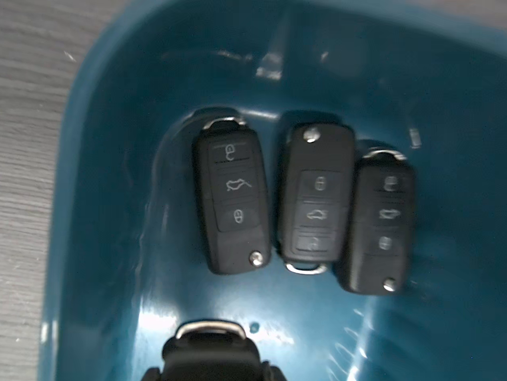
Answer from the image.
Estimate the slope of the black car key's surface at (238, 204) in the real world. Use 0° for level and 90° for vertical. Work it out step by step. Normal (right, down, forward): (0.25, 0.04, -0.97)
Up: (0.23, 0.01, -0.97)
Result: 2°
